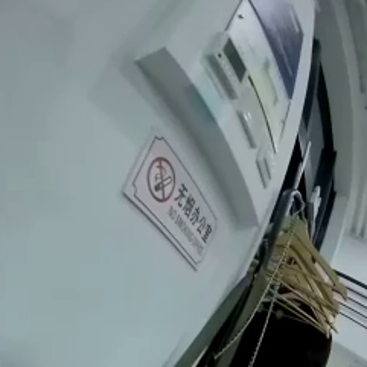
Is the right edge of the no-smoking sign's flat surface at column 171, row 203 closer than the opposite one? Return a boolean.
False
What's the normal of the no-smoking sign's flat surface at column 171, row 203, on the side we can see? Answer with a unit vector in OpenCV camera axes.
(0.83, 0.00, -0.56)
